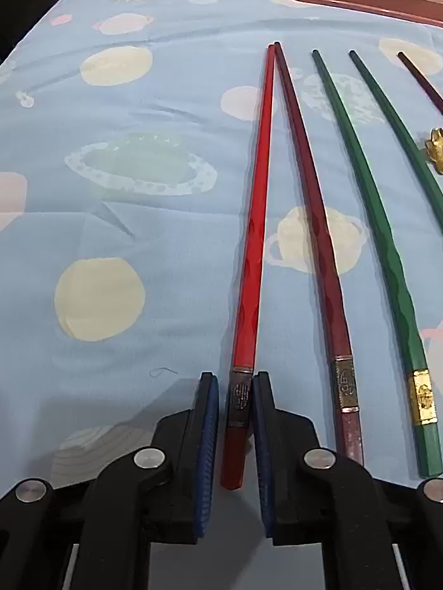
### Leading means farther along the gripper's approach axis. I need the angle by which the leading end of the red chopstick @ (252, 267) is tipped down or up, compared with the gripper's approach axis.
up by 49°

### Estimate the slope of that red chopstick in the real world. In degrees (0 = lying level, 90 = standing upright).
0°

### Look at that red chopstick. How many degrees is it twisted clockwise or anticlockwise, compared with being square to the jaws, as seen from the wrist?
clockwise by 8°

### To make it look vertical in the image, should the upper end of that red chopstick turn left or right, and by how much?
turn it left by 6°

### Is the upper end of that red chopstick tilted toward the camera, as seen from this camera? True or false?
false

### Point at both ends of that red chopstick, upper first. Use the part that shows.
(271, 45) and (228, 489)

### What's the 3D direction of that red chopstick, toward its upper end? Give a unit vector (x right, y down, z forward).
x=0.12, y=-0.91, z=0.40

